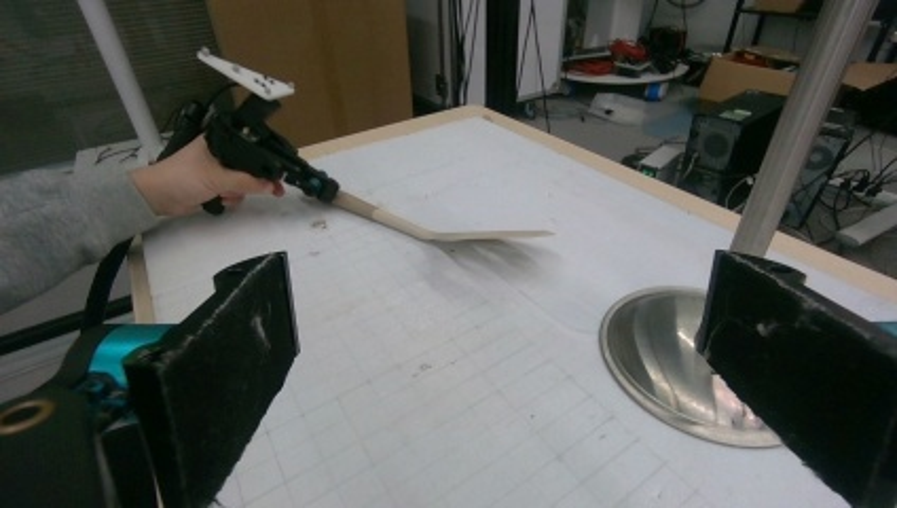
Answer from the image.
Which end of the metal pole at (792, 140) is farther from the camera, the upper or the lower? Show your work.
Ends: upper (851, 0); lower (746, 254)
Axis, lower to upper (right, down, forward): x=-0.02, y=-0.83, z=-0.55
Result: the lower end
